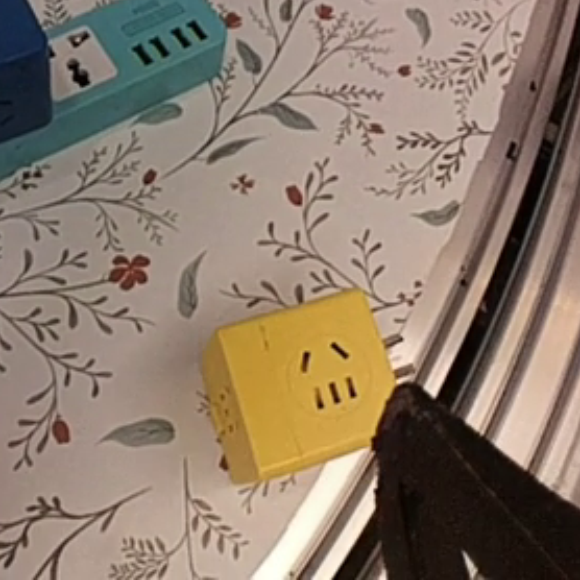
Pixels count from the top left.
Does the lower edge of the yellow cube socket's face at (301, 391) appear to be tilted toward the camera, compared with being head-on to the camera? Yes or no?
Yes.
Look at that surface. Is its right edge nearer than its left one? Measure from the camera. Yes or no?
No.
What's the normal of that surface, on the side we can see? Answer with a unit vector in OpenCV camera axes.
[0.20, -0.29, -0.93]
